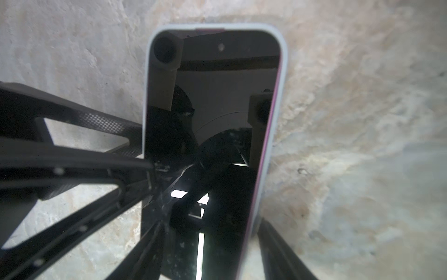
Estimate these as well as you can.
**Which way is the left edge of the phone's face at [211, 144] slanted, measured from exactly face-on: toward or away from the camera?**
away

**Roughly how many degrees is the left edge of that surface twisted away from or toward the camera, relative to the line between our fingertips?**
17 degrees away

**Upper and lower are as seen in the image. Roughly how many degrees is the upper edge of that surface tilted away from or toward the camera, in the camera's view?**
13 degrees toward

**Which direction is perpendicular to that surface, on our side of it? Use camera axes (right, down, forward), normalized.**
[-0.21, 0.19, -0.96]

